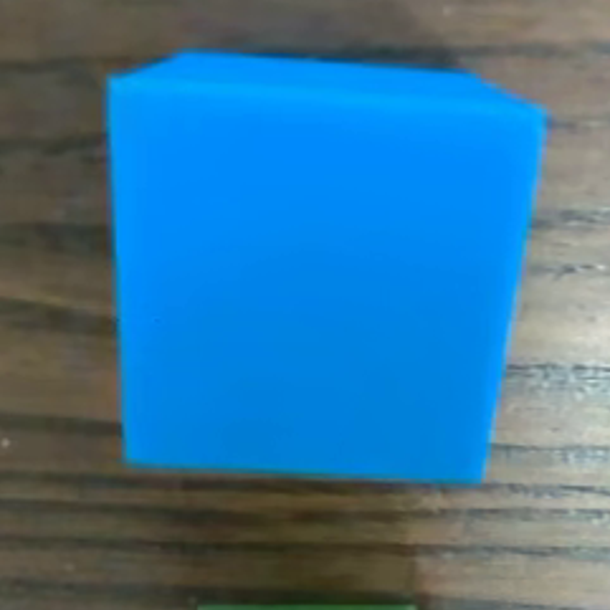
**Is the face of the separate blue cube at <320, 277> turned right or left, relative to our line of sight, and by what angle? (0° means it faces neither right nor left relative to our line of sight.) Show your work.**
Normal (right, down, forward): x=-0.02, y=0.26, z=-0.96
Result: 0 deg

